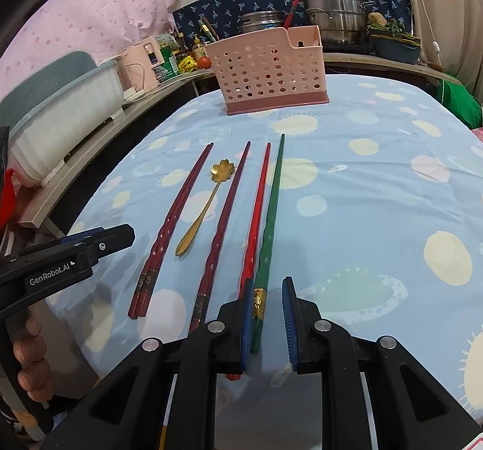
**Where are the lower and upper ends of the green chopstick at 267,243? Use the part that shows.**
252,352 and 282,134

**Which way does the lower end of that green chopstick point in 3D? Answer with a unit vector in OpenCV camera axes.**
(-0.19, 0.76, -0.62)

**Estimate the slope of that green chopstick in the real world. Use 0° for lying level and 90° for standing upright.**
2 deg.

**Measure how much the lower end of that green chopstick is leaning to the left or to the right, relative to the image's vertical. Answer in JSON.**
{"direction": "left", "degrees": 8}

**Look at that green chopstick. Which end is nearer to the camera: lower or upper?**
Lower.

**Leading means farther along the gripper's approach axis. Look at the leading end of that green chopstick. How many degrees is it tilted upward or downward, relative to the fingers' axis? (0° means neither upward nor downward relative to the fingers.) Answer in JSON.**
{"direction": "up", "degrees": 37}

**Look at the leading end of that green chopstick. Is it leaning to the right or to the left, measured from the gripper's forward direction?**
Right.

